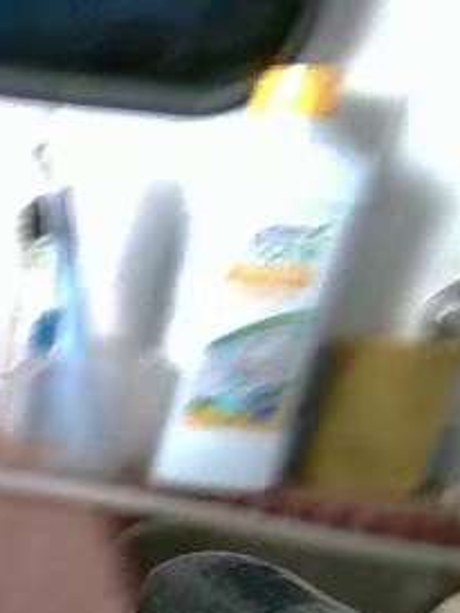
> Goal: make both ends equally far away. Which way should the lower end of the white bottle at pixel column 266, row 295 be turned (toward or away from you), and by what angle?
Turn it 4 degrees toward me
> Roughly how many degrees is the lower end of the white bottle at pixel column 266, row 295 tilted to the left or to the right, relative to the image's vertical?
14 degrees left
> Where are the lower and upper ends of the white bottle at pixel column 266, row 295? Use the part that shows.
column 216, row 495 and column 325, row 66
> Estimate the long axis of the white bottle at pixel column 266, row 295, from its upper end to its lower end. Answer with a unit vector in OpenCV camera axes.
x=-0.17, y=0.98, z=0.09
